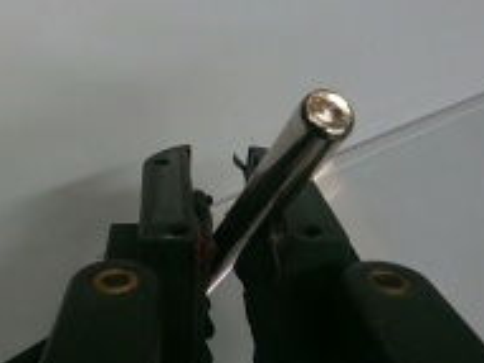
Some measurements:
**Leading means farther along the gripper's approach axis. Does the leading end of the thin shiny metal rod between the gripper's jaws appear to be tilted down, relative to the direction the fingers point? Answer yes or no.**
Yes

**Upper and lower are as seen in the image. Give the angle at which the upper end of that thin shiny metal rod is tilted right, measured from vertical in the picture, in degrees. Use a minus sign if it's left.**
38

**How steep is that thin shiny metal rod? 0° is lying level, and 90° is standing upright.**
73°

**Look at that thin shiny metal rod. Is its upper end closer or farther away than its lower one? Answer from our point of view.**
Closer

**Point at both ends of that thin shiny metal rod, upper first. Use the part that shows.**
<342, 97> and <196, 285>

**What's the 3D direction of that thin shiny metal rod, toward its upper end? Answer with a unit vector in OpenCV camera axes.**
[0.44, -0.63, -0.64]

